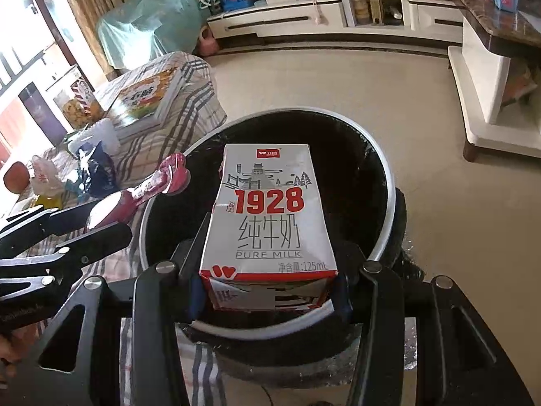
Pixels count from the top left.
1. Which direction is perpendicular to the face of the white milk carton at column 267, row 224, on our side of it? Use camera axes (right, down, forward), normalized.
x=-0.02, y=-0.69, z=-0.72
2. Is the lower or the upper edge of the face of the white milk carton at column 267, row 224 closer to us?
The lower edge
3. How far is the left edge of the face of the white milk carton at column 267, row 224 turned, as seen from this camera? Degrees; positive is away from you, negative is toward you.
2
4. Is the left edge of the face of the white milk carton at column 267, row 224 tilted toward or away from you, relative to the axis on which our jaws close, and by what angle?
2 deg away from me
